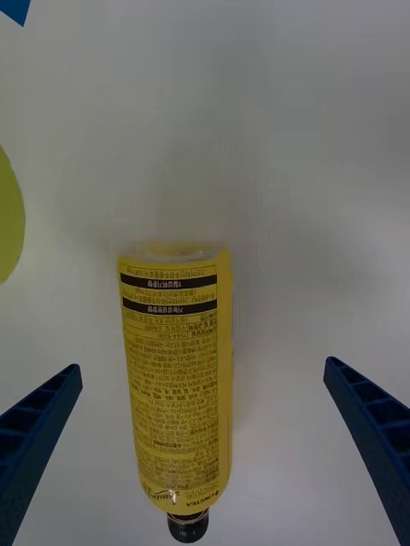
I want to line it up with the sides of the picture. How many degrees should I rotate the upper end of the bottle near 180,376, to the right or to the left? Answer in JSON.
{"turn": "right", "degrees": 3}
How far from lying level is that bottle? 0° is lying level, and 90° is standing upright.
0°
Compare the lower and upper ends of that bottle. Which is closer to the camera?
upper
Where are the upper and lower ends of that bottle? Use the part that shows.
172,242 and 190,542
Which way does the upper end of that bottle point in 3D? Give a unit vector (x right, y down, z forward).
(-0.03, -0.96, -0.27)
